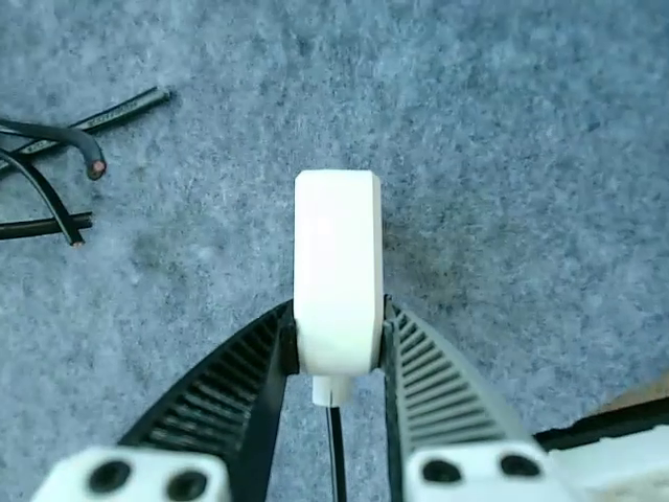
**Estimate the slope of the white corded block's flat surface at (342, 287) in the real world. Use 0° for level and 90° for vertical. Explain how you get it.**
Normal (right, down, forward): x=-0.11, y=-0.03, z=-0.99
Up: x=-0.22, y=0.26, z=-0.94
Result: 18 deg

